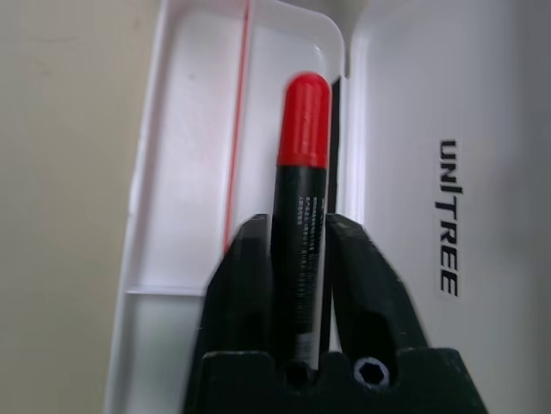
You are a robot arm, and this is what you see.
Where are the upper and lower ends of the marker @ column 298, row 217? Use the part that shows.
column 308, row 72 and column 288, row 366

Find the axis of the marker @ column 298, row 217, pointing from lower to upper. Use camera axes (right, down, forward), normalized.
[0.08, -0.98, 0.18]

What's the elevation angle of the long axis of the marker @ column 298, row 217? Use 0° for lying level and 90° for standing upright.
1°

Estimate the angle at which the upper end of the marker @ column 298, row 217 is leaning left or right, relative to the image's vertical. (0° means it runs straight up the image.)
4° right

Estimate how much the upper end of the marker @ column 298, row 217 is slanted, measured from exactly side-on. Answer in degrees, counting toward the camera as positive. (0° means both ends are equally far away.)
-10

